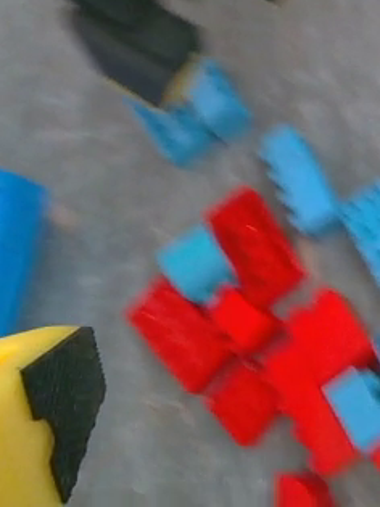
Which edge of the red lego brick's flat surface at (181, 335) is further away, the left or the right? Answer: The left edge
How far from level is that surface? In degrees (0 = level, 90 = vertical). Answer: 1 degree
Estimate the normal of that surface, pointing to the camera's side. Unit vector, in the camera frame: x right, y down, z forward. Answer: [-0.49, -0.23, -0.84]
